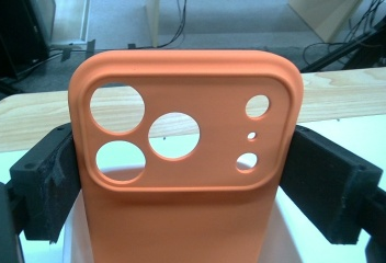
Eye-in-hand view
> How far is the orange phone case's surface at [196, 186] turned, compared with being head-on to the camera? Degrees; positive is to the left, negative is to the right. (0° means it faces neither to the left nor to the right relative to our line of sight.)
-12
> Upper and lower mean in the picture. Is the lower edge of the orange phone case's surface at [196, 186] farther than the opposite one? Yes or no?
Yes.
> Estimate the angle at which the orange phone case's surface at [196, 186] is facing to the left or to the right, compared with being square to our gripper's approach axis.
Right by 1 deg.
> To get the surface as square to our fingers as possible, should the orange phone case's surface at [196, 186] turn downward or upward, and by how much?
Turn it up by 5 deg.
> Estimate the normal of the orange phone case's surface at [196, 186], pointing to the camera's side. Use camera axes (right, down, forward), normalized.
(0.16, 0.38, -0.91)
